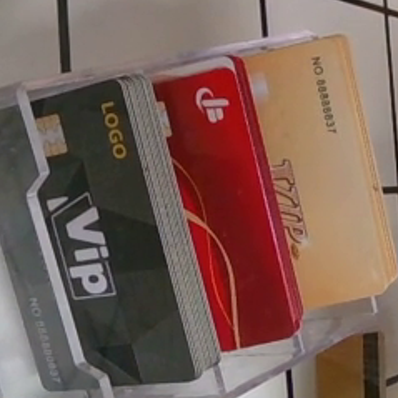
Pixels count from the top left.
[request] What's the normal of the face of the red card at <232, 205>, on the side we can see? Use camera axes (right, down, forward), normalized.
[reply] x=-0.10, y=0.16, z=-0.98
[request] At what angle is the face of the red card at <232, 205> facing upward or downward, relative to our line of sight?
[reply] down by 10 deg
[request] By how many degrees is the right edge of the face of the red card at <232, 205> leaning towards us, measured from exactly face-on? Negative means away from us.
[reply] 3
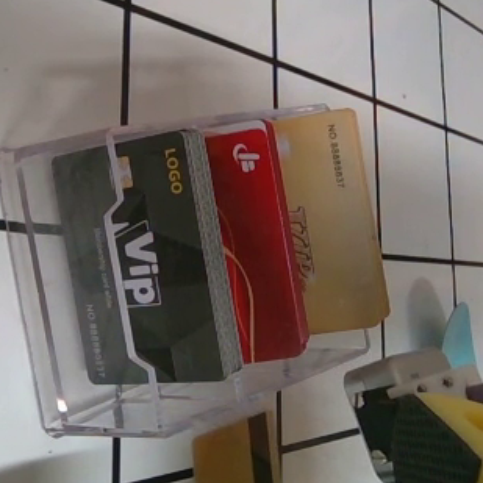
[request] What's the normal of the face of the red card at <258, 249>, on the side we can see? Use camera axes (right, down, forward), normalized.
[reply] x=0.04, y=0.10, z=-0.99
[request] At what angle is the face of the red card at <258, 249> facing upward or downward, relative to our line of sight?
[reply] down by 6 deg
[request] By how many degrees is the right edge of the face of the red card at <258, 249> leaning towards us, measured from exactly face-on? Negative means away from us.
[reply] -4
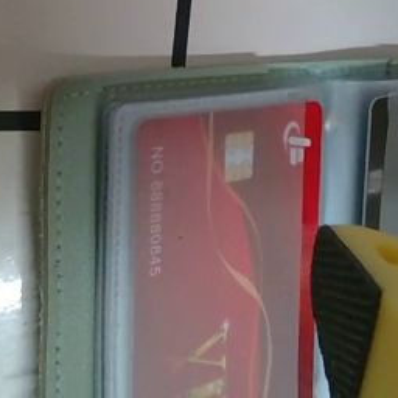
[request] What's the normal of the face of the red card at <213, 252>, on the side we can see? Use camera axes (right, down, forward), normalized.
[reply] x=0.59, y=0.27, z=-0.76
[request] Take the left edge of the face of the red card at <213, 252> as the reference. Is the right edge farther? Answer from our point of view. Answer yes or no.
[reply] yes
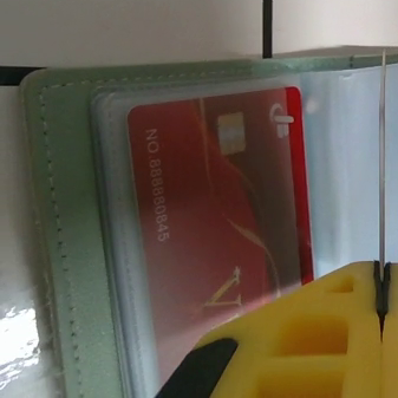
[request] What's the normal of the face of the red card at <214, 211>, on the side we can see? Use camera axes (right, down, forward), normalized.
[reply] x=0.53, y=0.17, z=-0.83
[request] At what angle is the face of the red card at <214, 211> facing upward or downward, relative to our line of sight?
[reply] down by 13 deg
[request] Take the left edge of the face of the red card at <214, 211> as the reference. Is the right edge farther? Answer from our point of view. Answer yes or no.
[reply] yes
